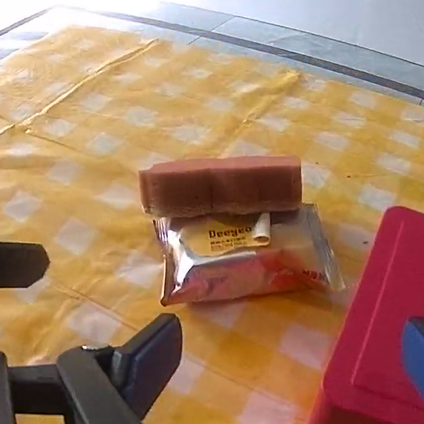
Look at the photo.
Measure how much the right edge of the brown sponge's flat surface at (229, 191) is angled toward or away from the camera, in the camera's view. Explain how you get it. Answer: Normal (right, down, forward): x=-0.15, y=0.16, z=-0.97
Result: 7 deg toward
